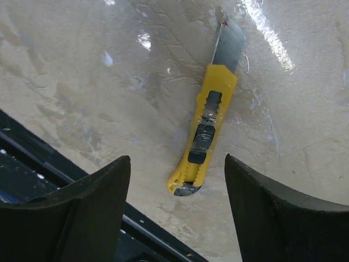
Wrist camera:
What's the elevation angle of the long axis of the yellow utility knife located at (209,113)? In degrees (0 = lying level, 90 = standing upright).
3 degrees.
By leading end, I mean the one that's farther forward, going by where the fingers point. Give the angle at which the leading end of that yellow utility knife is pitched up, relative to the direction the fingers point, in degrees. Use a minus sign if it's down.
70
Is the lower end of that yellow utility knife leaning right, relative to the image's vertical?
No.
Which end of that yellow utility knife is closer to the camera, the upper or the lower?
Upper.
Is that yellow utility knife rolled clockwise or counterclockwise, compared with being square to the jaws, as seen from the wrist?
Clockwise.
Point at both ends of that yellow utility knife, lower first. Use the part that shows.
(183,198) and (238,20)
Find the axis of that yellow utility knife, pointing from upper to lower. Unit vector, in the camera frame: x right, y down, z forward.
x=-0.20, y=0.85, z=0.48
